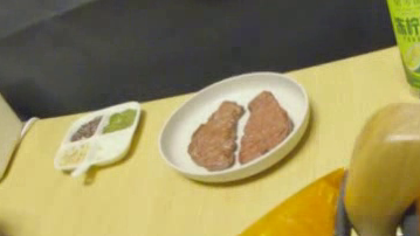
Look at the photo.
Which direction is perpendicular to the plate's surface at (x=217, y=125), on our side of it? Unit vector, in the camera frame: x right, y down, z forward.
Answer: x=-0.45, y=-0.73, z=-0.52
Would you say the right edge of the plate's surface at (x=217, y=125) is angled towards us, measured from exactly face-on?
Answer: Yes
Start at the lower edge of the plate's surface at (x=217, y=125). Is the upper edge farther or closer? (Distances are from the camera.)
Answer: Farther
